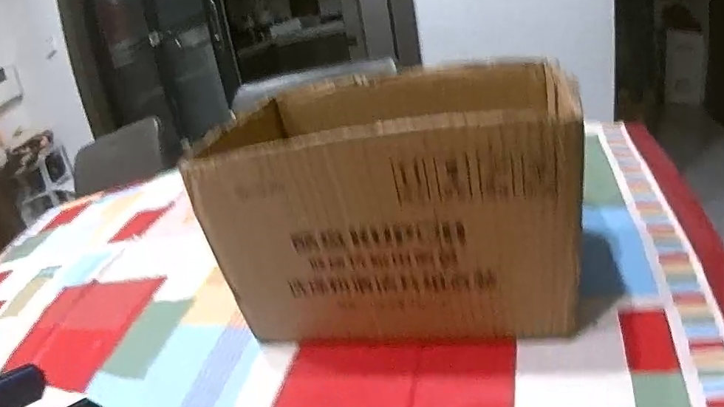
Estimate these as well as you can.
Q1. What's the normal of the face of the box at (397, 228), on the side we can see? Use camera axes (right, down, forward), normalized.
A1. x=-0.26, y=0.50, z=-0.83

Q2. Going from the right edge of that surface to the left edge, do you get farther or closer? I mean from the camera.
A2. farther

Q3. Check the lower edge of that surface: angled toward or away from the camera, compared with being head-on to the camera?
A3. away

